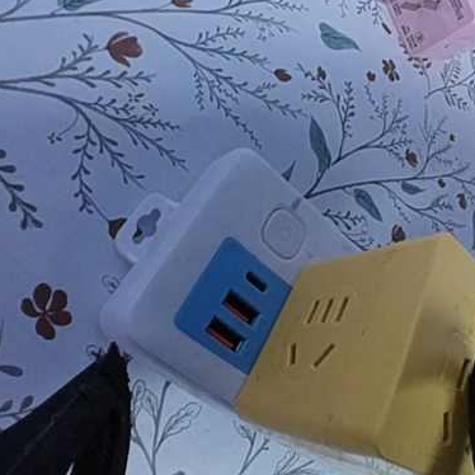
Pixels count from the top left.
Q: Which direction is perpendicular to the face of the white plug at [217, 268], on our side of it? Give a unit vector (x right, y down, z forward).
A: x=0.47, y=-0.18, z=-0.86
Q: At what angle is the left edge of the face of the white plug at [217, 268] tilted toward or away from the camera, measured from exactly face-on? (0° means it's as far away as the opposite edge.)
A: 26 degrees toward the camera
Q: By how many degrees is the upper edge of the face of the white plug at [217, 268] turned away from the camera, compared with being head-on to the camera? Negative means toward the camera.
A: 7
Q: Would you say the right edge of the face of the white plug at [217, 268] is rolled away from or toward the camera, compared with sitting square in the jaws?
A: Away from the camera
